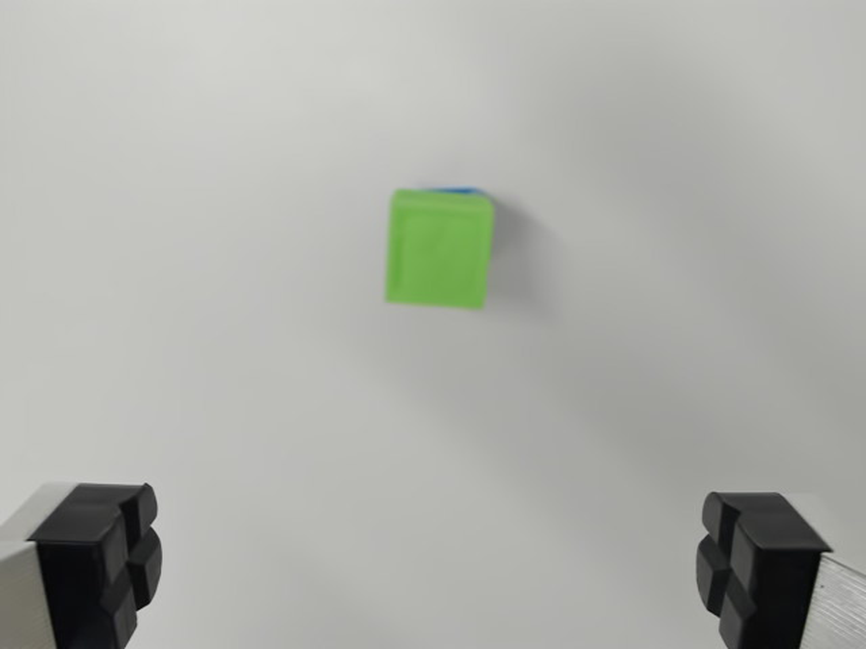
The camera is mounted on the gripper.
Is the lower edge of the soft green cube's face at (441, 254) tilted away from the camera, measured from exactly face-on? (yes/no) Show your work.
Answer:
Normal (right, down, forward): x=0.03, y=0.25, z=-0.97
Result: Yes.
